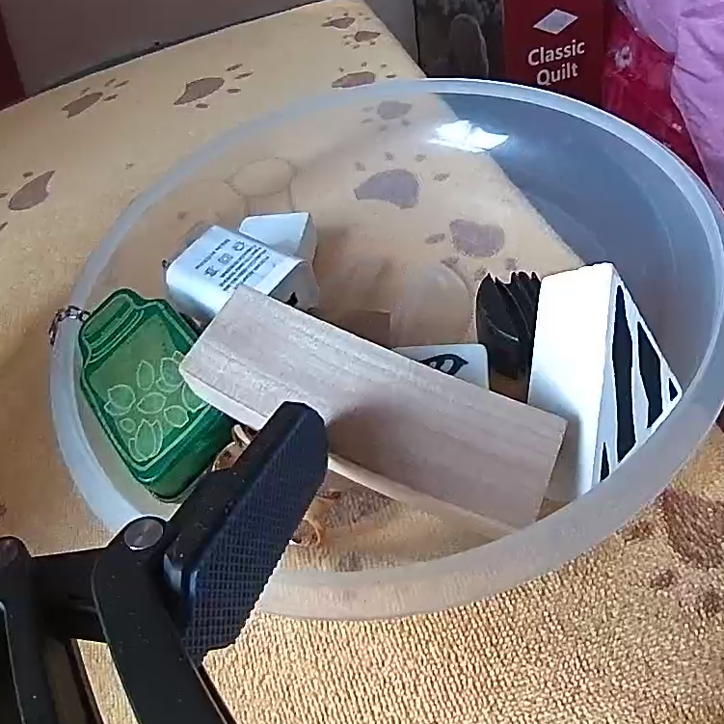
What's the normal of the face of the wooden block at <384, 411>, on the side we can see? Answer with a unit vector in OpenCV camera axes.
(-0.17, -0.43, -0.89)
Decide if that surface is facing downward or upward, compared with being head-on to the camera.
Up.
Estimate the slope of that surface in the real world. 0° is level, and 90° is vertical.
15°.
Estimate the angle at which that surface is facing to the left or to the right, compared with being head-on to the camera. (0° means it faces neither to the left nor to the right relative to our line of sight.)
9° left.
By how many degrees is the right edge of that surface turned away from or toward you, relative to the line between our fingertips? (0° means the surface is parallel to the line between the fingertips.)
7° away.
